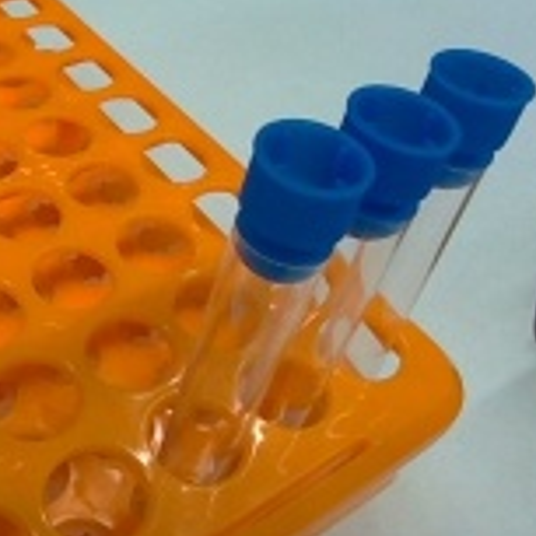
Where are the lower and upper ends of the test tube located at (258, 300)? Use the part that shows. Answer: (187, 481) and (325, 125)
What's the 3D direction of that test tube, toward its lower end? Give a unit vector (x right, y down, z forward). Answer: [-0.25, 0.65, 0.71]
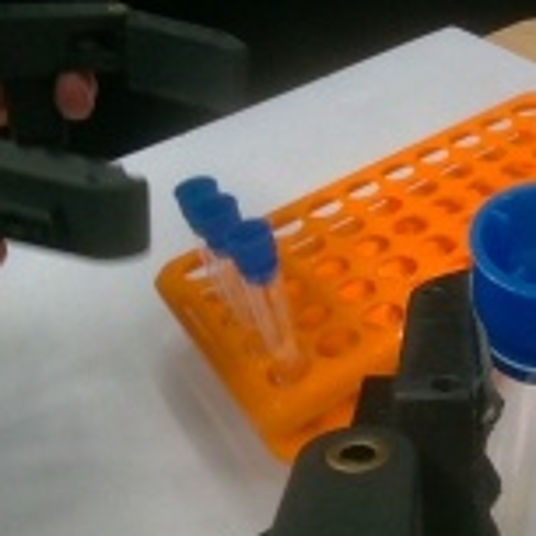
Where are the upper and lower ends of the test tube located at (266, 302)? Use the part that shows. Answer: (243, 221) and (290, 383)
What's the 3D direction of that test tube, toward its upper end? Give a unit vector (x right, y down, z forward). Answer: [-0.19, -0.73, -0.66]
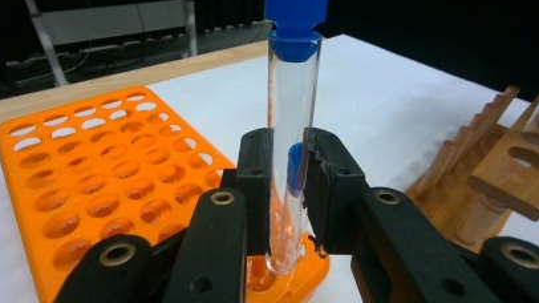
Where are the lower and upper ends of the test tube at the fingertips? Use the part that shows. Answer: (282, 273) and (296, 32)
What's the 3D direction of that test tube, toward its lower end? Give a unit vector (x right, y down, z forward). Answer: [-0.02, 0.86, 0.52]
